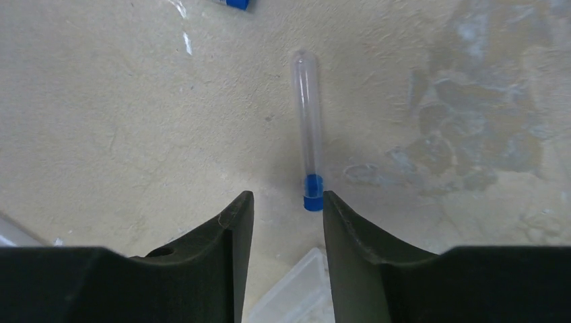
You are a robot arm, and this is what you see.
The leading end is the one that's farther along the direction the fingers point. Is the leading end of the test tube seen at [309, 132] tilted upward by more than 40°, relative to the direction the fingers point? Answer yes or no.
yes
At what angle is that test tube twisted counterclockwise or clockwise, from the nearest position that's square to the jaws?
CCW by 7°
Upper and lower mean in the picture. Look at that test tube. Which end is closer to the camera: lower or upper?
upper
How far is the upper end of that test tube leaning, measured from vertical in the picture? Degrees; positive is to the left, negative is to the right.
5
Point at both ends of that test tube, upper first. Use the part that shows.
[303, 49] and [316, 211]
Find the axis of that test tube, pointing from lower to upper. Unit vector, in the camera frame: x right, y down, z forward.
x=-0.11, y=-0.93, z=-0.35
